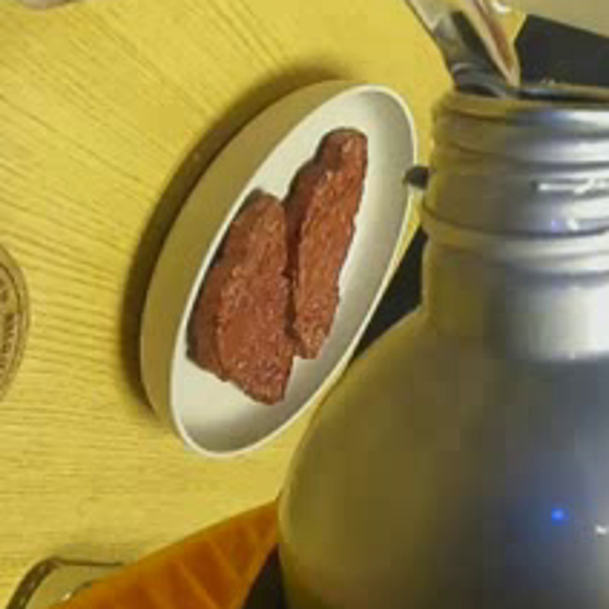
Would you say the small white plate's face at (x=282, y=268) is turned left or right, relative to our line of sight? right
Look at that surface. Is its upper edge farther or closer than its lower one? closer
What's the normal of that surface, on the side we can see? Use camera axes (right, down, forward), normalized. x=0.86, y=0.31, z=-0.41
